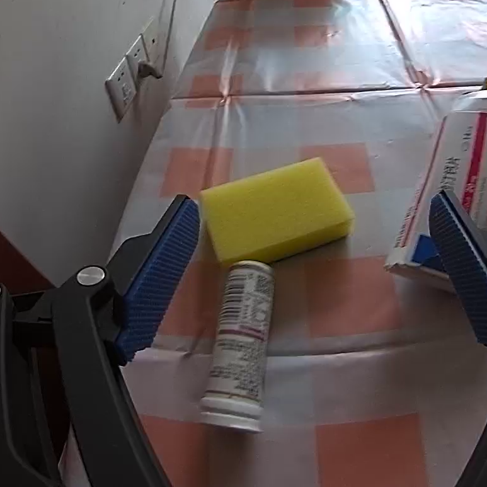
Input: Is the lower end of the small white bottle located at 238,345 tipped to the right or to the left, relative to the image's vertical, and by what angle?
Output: to the left by 7°
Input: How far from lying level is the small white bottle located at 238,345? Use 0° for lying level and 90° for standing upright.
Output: 1°
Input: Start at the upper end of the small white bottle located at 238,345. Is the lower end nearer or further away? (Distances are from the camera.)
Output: nearer
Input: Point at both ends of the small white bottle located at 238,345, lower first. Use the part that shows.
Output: 229,429 and 249,260
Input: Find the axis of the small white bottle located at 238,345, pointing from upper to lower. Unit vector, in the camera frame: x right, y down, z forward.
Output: x=-0.14, y=0.85, z=-0.51
